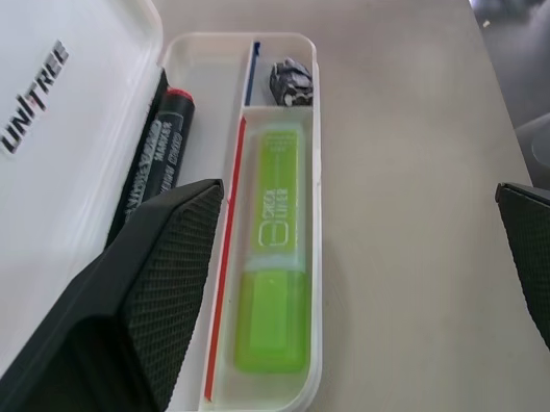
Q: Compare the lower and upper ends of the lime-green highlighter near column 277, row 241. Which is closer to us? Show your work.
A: Ends: lower column 269, row 373; upper column 284, row 123
Axis, upper to lower (right, down, forward): x=-0.06, y=0.86, z=-0.51
Result: lower
